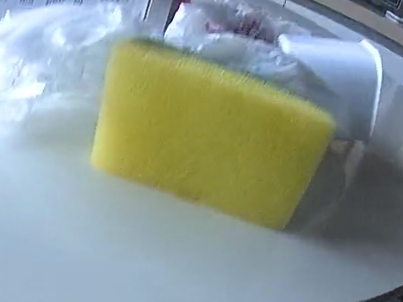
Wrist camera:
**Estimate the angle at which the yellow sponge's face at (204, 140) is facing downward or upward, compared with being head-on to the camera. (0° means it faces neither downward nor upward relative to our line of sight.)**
Down by 25°

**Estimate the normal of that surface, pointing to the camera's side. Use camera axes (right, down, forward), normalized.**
[-0.12, 0.44, -0.89]

